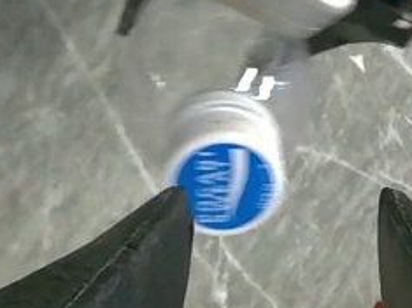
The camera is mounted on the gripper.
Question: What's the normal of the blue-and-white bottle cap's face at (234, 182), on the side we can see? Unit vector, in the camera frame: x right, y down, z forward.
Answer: (0.08, 0.47, -0.88)

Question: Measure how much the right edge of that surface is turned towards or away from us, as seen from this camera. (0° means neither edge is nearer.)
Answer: away from us by 7 degrees

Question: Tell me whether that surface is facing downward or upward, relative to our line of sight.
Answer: downward

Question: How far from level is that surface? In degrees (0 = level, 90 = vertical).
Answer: 29 degrees

